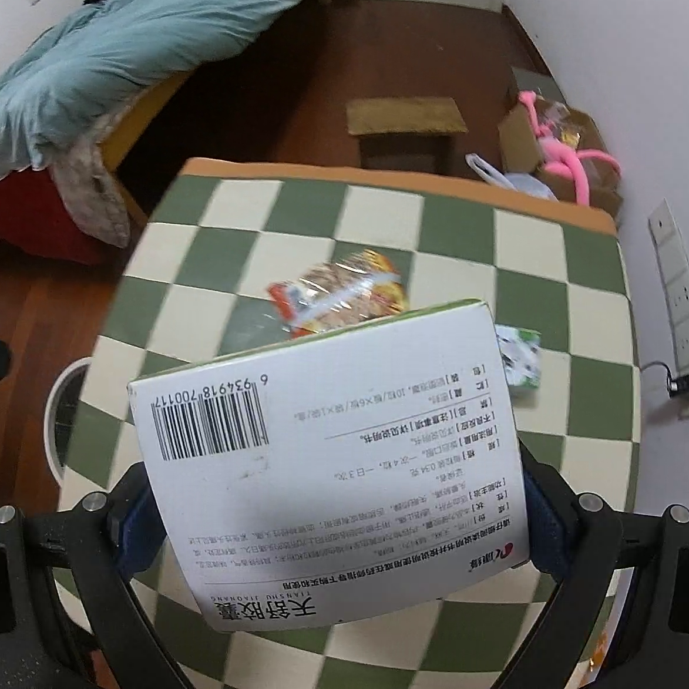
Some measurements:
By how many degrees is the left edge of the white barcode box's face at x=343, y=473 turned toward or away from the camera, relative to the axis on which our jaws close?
toward by 3 degrees
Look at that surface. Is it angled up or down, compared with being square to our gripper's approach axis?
up
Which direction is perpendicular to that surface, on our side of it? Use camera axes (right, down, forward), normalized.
x=0.06, y=-0.09, z=-0.99
